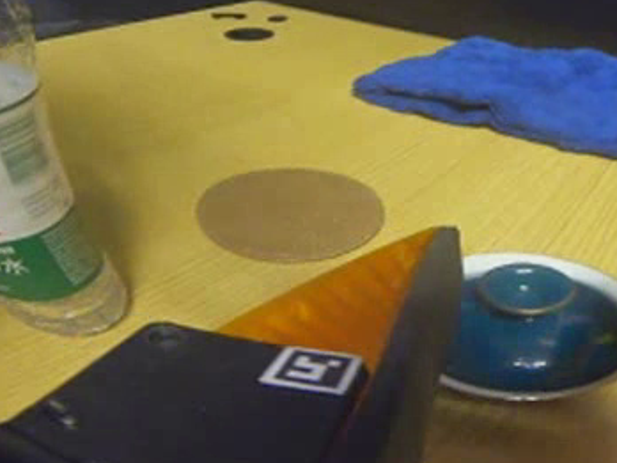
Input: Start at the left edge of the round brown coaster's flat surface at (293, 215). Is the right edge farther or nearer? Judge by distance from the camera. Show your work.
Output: Normal (right, down, forward): [-0.10, -0.80, -0.60]
Result: Nearer
